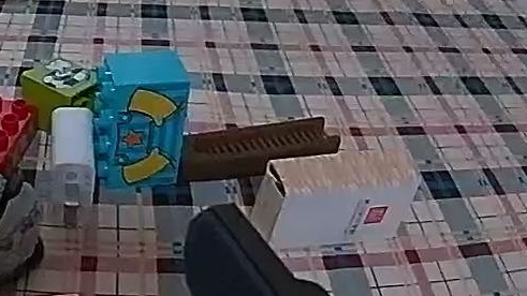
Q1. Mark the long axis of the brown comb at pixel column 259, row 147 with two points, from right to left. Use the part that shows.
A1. column 338, row 128 and column 178, row 164

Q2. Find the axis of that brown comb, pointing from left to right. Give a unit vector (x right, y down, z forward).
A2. (0.86, -0.17, 0.48)

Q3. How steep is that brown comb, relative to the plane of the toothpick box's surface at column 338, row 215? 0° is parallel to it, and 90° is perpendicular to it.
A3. 11°

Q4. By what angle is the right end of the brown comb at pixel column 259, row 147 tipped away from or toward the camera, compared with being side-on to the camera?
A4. away from the camera by 29°

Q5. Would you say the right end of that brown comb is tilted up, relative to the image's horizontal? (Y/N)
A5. Y

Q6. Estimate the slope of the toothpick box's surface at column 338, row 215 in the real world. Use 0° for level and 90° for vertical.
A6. 88°

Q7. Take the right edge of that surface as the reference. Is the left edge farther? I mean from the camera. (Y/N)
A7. N

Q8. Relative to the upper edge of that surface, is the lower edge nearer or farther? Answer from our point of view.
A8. farther

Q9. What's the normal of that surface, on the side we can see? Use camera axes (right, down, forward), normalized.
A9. (0.30, 0.63, -0.72)

